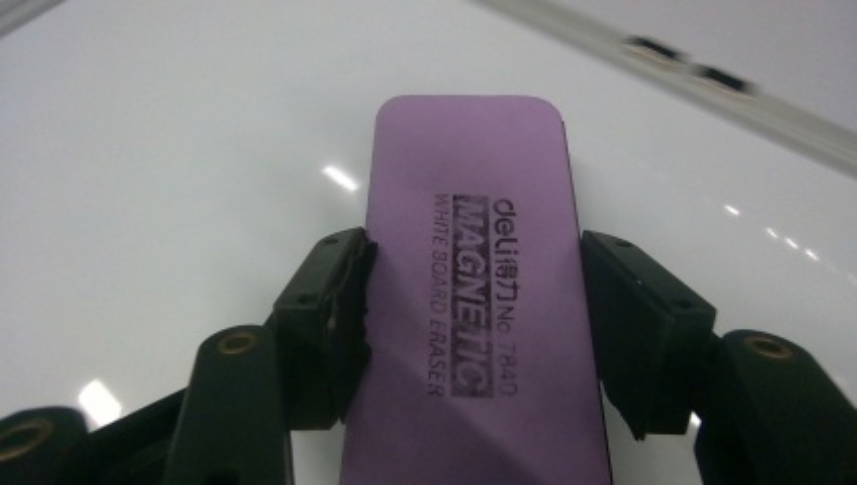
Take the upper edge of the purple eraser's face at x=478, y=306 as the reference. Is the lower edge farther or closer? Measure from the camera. Closer
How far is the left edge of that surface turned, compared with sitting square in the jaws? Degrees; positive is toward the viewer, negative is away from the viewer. -1
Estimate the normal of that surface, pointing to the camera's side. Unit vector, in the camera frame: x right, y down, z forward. (-0.01, -0.40, -0.91)
